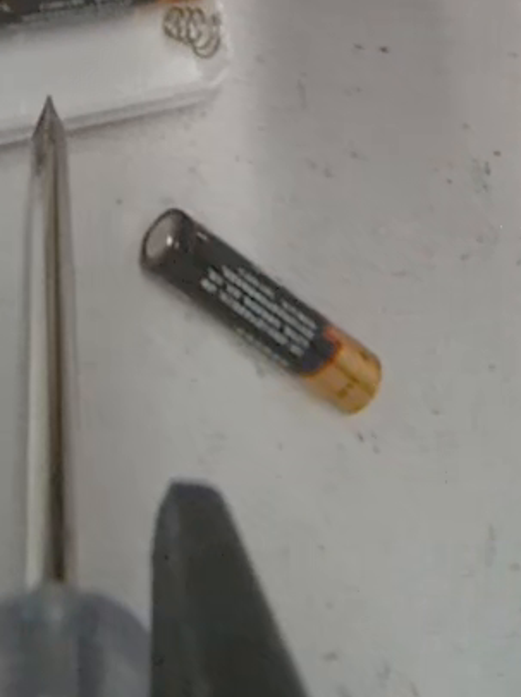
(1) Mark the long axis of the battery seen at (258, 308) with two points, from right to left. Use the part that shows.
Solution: (375, 394) and (148, 229)
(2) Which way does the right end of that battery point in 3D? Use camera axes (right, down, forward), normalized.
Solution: x=0.71, y=0.45, z=0.54
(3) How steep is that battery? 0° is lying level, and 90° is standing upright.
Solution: 1 degree
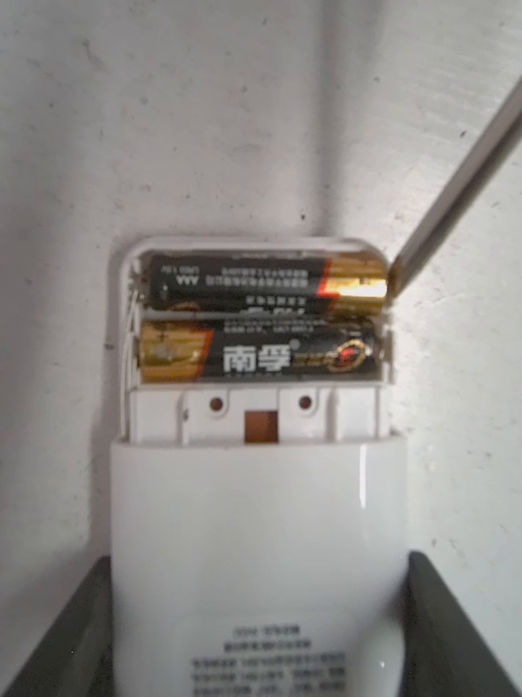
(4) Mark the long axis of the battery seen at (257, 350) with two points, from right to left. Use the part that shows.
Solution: (379, 346) and (138, 353)
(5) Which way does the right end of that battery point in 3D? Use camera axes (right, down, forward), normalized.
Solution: x=0.99, y=-0.04, z=0.10
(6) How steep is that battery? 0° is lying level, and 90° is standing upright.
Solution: 1 degree
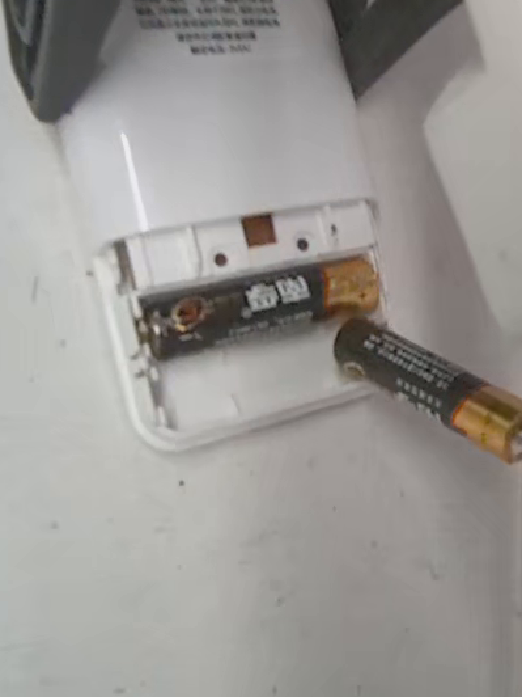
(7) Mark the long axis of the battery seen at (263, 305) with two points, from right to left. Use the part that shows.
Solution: (378, 277) and (140, 335)
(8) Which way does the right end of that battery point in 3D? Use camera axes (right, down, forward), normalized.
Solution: x=0.92, y=-0.24, z=0.30
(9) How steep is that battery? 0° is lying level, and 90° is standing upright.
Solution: 3 degrees
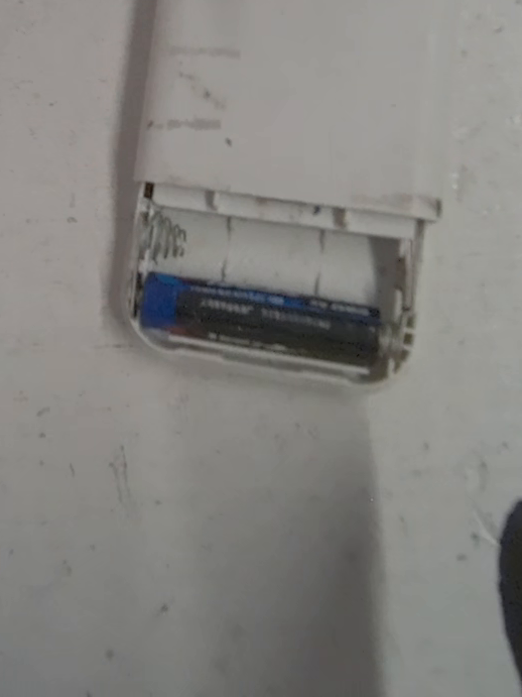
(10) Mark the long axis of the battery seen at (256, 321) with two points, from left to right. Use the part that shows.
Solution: (140, 301) and (380, 341)
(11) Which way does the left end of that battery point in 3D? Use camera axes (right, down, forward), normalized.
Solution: x=-0.99, y=-0.13, z=-0.06
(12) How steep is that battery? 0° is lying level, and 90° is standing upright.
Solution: 3 degrees
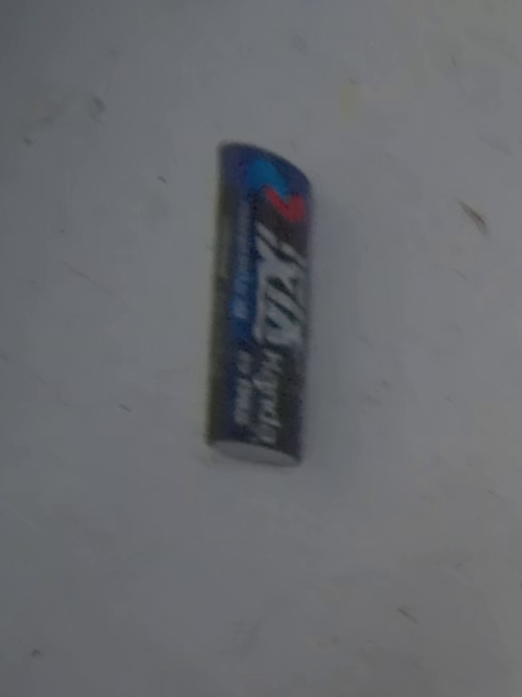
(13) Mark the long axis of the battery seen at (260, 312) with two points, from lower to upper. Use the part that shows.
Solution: (252, 461) and (268, 151)
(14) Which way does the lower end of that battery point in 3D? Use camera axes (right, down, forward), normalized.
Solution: x=-0.17, y=0.93, z=-0.34
